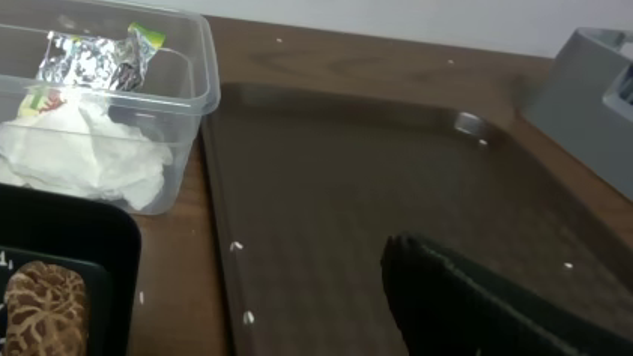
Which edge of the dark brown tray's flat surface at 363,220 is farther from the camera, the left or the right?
the right edge
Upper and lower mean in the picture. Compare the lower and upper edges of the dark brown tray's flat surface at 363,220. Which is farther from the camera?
the upper edge
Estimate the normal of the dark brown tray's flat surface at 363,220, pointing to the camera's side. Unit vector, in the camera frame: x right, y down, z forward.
(0.33, -0.74, -0.59)
